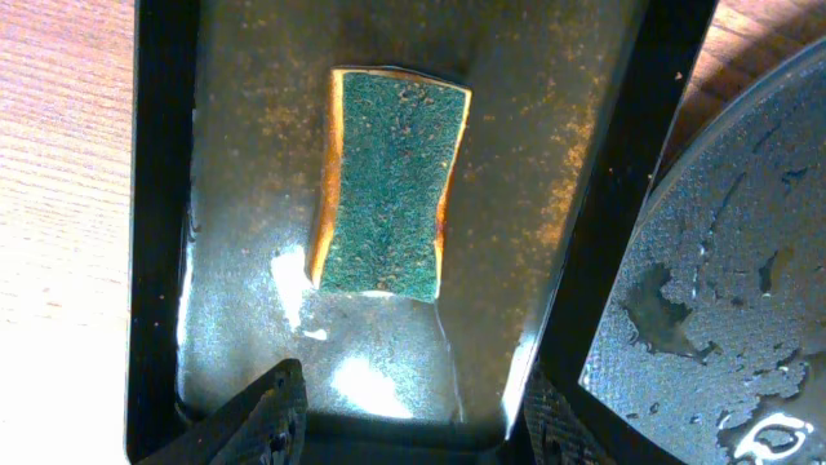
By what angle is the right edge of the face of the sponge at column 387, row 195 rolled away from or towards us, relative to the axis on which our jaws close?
away by 6 degrees
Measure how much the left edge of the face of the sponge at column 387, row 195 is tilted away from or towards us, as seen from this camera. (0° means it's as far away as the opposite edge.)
towards by 2 degrees
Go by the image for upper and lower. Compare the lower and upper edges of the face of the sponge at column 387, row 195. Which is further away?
lower
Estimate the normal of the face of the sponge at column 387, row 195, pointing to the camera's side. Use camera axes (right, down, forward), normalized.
(0.10, 0.30, -0.95)
